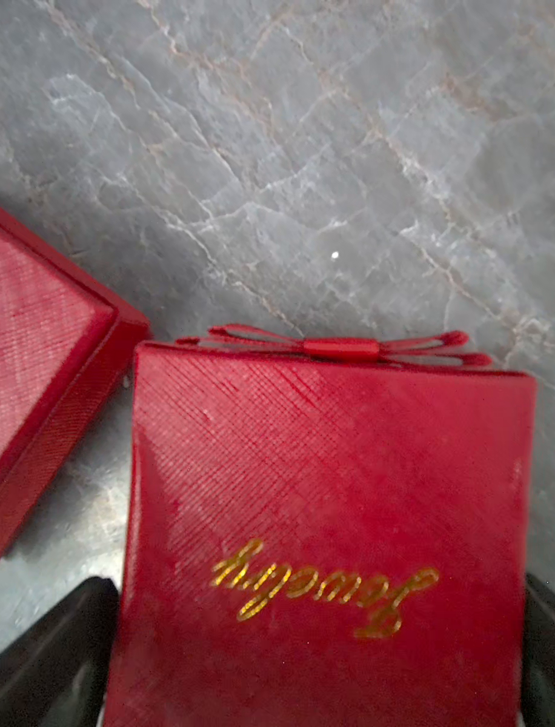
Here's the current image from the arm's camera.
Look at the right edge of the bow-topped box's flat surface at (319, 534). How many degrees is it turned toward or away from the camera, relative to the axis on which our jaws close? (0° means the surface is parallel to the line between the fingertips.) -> 1° away
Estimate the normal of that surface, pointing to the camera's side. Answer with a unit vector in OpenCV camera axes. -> [-0.07, -0.06, -1.00]
